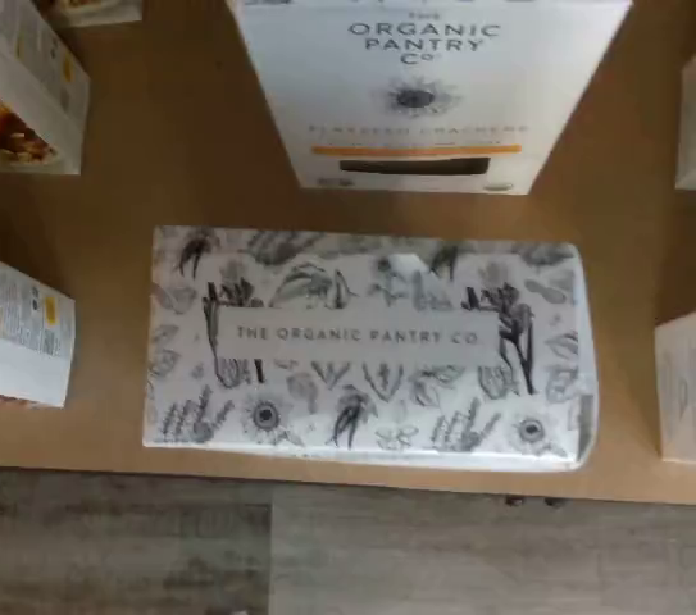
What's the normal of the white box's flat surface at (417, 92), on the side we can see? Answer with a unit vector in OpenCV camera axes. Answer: x=-0.04, y=0.98, z=-0.20
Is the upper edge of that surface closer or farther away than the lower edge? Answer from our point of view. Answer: closer
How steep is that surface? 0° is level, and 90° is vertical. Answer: 89°
